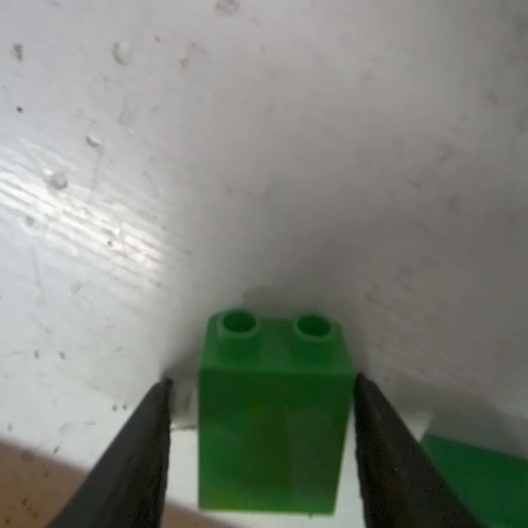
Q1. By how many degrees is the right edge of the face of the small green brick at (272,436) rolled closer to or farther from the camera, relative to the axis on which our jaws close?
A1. 0°

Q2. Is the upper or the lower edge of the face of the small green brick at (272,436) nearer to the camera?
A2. Upper

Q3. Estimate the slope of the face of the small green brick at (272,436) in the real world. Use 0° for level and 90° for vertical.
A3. 2°

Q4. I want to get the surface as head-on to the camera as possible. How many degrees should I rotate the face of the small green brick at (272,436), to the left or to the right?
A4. Turn it 2° left

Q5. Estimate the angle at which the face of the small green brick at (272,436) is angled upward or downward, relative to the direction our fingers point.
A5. 11° up

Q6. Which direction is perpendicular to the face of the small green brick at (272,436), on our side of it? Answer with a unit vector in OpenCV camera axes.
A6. (0.01, 0.45, -0.89)

